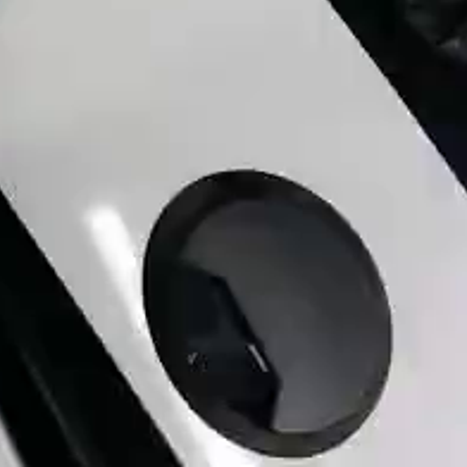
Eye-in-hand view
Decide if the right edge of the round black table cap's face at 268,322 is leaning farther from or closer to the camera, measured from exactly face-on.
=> farther
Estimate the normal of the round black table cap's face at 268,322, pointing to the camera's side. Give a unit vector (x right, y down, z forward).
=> (0.56, 0.04, -0.82)
